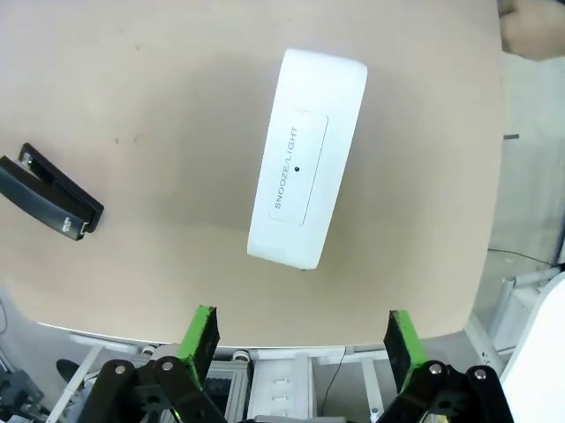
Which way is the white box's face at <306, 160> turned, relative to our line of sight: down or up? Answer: Down
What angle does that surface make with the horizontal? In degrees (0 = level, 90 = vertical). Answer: 0°
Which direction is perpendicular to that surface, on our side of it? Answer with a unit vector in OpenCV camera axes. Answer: x=-0.05, y=0.34, z=-0.94
